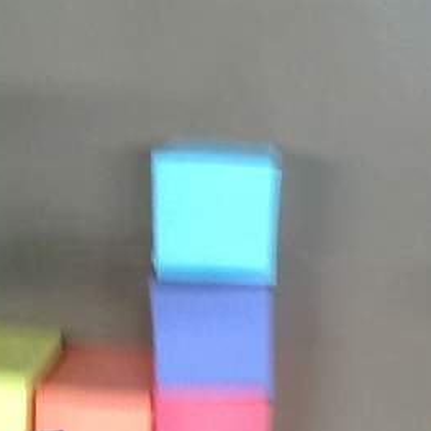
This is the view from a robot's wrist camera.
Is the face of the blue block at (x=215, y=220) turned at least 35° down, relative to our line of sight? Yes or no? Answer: No
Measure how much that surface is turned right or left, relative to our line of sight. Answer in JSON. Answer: {"direction": "left", "degrees": 5}
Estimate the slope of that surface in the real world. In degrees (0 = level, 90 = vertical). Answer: 1°
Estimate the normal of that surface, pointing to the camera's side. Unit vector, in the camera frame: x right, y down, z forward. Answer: (-0.08, 0.26, -0.96)
